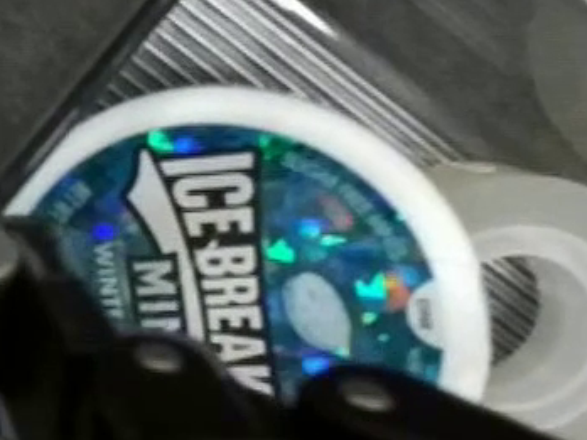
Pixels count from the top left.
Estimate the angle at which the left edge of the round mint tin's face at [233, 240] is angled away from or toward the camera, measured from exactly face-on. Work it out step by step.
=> Normal (right, down, forward): (0.12, 0.12, -0.99)
Result: 5° toward
